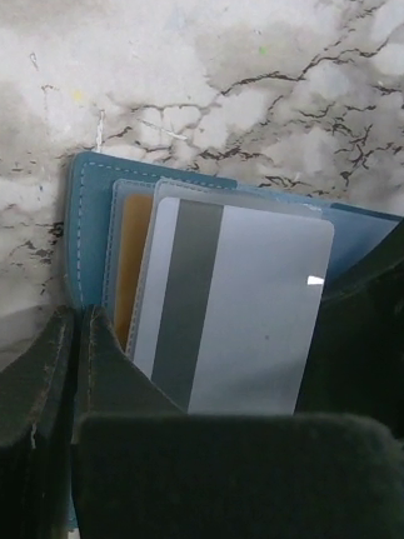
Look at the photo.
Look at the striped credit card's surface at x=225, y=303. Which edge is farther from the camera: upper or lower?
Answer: the lower edge
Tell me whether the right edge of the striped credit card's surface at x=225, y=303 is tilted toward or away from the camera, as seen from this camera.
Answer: away from the camera
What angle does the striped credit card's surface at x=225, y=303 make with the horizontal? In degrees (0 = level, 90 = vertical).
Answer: 19°
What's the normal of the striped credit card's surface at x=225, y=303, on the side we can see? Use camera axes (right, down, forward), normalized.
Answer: [0.32, 0.24, -0.92]
